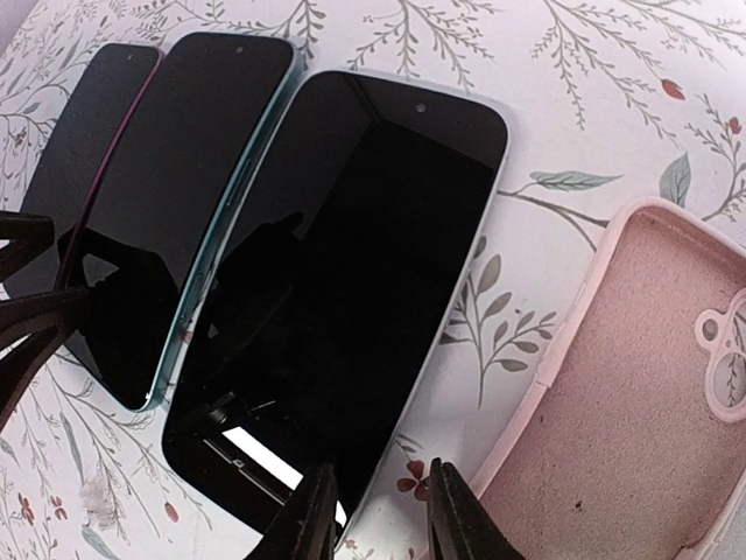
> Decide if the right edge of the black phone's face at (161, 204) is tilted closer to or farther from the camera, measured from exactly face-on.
Closer.
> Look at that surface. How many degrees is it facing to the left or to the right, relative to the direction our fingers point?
Left by 15°.
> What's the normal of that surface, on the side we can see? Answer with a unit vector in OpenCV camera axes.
x=-0.24, y=-0.12, z=-0.96
